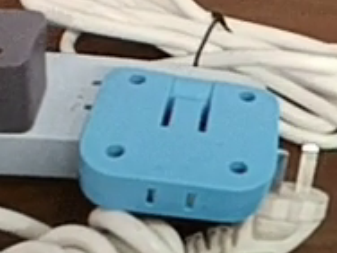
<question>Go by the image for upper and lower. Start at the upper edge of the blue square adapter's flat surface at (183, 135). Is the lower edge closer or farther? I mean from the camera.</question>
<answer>Closer</answer>
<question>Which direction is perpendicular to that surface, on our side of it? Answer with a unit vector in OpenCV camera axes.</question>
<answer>[0.08, -0.72, -0.69]</answer>
